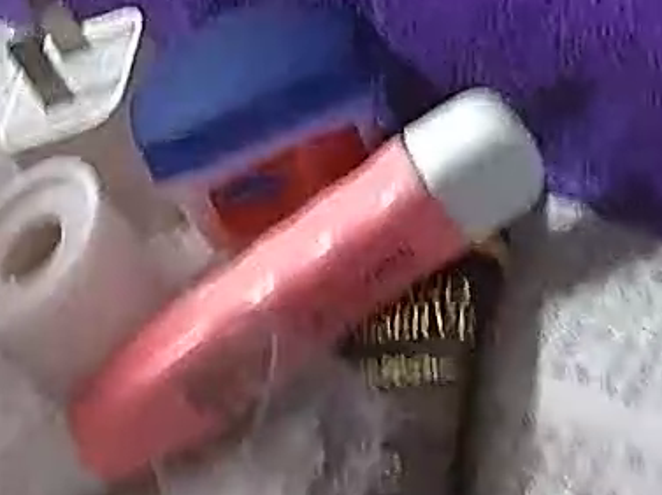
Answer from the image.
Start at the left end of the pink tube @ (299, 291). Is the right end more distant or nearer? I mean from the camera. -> nearer
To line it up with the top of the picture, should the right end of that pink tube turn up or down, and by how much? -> turn it down by 37 degrees
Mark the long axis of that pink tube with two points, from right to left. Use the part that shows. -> (525, 129) and (84, 463)
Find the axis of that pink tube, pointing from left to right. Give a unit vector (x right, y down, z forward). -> [0.80, -0.57, -0.20]
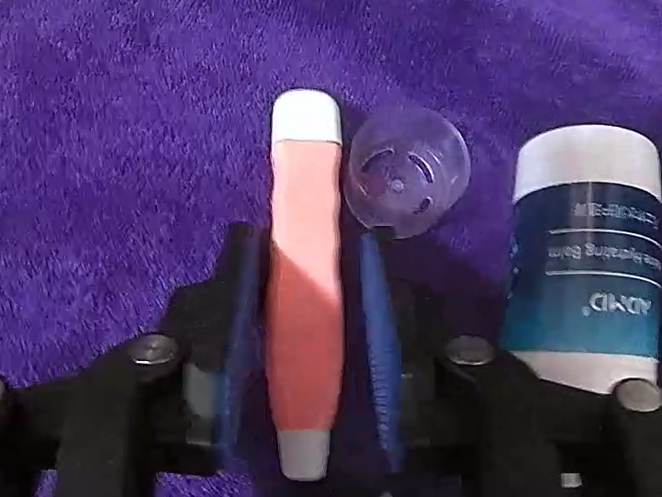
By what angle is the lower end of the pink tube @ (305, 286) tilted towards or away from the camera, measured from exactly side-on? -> towards the camera by 9 degrees
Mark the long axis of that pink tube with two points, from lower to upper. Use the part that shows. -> (303, 480) and (307, 91)
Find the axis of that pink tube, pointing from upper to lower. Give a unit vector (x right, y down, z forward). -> [0.00, 0.98, -0.21]
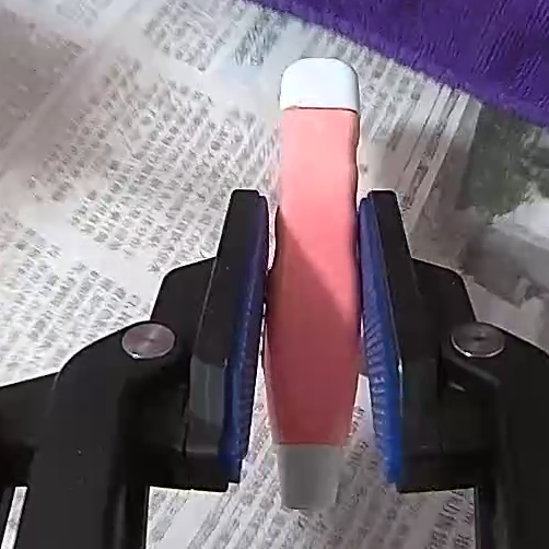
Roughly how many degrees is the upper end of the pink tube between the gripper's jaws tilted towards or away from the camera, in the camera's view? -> away from the camera by 14 degrees
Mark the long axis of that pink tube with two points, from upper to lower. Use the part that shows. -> (317, 59) and (310, 509)
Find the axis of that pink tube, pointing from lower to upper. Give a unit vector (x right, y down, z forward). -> [0.04, -0.97, 0.23]
